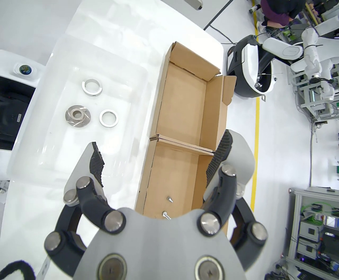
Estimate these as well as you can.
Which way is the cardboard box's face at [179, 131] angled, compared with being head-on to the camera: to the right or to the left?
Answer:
right
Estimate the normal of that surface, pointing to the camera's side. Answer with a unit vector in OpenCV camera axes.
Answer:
[0.48, -0.07, -0.88]
